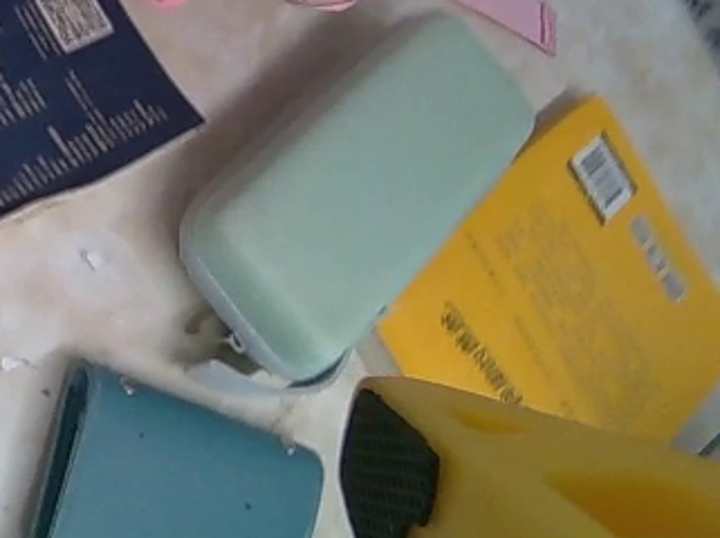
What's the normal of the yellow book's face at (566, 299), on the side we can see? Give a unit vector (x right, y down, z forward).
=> [0.68, -0.13, -0.72]
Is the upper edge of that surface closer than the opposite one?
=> No.
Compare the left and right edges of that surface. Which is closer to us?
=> The left edge.
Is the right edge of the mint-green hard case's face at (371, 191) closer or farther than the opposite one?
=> Farther.
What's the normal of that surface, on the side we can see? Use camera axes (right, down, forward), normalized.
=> [0.64, -0.12, -0.76]
